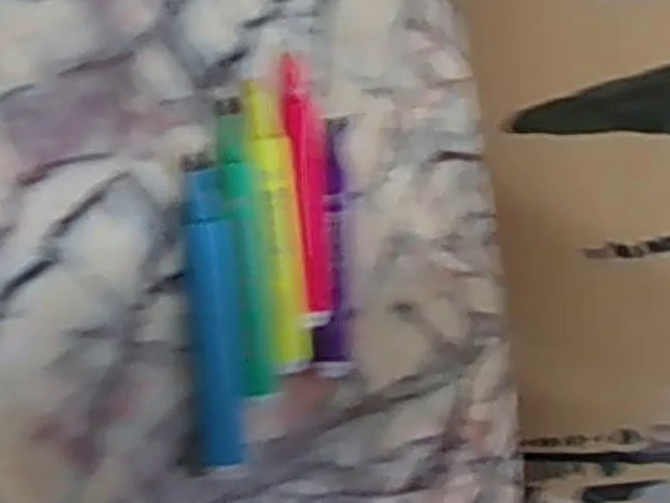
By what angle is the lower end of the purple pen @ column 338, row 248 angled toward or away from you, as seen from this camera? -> Toward me by 15 degrees
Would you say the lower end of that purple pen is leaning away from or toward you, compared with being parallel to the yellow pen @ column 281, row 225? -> Toward me
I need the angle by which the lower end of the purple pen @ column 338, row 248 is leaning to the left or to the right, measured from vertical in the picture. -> To the right by 1 degree
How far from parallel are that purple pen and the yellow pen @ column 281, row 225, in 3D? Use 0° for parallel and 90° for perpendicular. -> 15 degrees
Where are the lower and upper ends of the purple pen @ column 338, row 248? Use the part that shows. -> column 339, row 375 and column 334, row 120
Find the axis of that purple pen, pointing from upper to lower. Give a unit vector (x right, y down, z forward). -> [0.03, 0.97, -0.25]
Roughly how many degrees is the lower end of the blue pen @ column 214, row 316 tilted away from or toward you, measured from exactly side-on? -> Away from me by 3 degrees
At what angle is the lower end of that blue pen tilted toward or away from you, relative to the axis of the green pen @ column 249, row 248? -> Away from me by 1 degree
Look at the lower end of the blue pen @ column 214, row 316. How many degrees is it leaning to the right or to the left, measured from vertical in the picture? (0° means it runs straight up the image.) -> To the right by 4 degrees
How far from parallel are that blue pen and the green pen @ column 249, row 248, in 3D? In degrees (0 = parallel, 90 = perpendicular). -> 4 degrees
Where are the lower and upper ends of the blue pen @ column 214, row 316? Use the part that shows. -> column 224, row 469 and column 204, row 161
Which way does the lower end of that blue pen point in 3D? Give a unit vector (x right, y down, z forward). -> [0.08, 1.00, 0.00]
